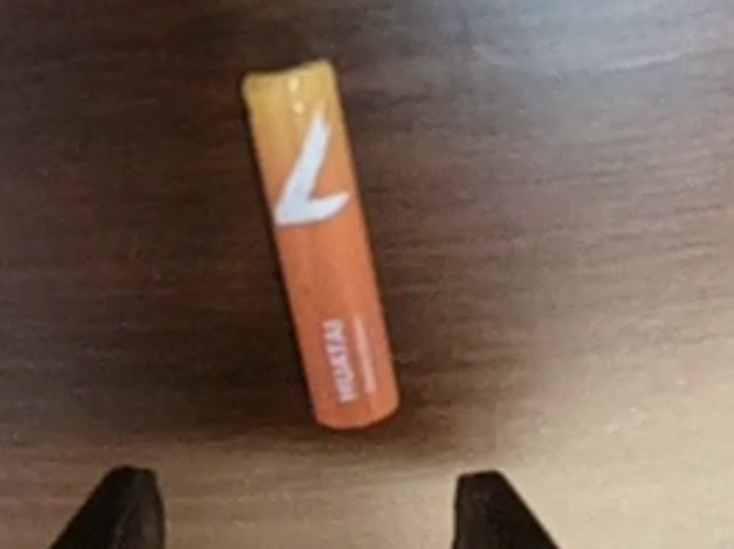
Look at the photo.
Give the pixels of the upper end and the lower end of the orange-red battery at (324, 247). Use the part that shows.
(285, 67) and (363, 427)

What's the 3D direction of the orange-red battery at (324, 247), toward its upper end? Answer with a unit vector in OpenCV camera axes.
x=-0.19, y=-0.93, z=-0.31

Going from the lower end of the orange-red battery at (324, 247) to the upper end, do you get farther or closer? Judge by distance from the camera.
closer

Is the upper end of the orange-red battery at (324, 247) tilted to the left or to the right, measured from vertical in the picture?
left

